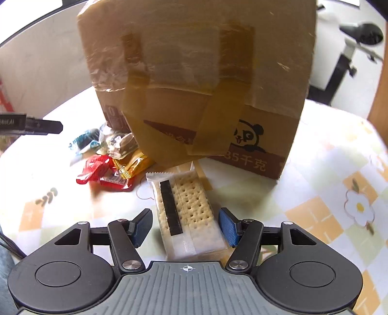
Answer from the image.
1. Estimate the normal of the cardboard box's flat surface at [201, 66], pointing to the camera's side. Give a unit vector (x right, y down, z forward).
x=-0.45, y=0.61, z=-0.65
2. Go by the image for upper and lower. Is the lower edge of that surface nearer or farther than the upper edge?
Farther
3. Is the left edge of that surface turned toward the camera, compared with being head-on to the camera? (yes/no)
No
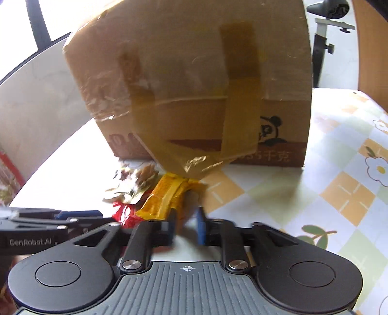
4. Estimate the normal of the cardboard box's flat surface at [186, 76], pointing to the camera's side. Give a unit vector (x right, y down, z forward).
x=-0.32, y=0.62, z=-0.72
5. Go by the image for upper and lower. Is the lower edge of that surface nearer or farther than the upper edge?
Farther
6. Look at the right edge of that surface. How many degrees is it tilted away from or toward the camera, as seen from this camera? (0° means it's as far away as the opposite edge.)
Toward by 21 degrees
